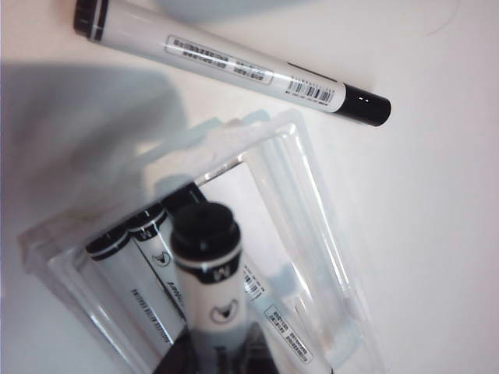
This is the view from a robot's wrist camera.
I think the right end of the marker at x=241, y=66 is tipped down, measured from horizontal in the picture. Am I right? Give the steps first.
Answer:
Ends: right x=389, y=115; left x=75, y=10
Result: Yes.
